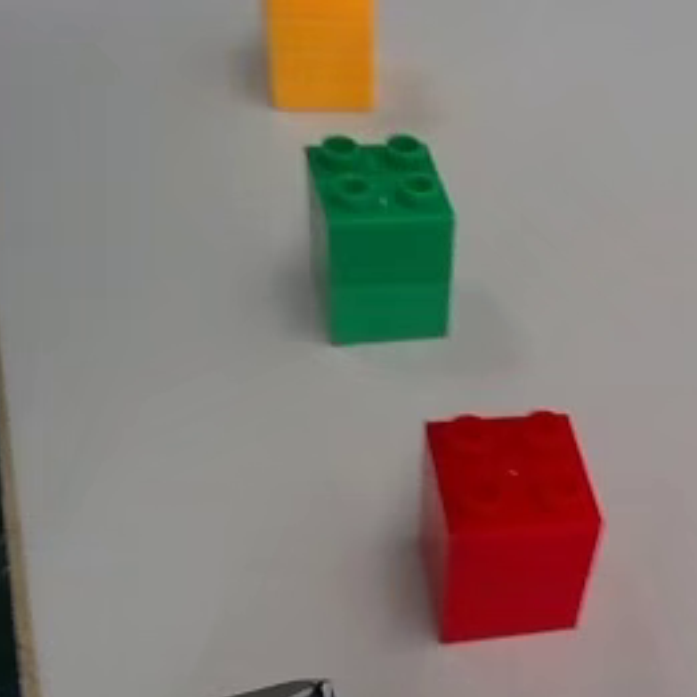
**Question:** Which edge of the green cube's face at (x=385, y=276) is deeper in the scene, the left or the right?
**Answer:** Right

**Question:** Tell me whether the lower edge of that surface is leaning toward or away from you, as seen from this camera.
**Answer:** Away

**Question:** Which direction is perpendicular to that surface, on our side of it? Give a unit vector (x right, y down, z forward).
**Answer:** (0.15, 0.62, -0.77)

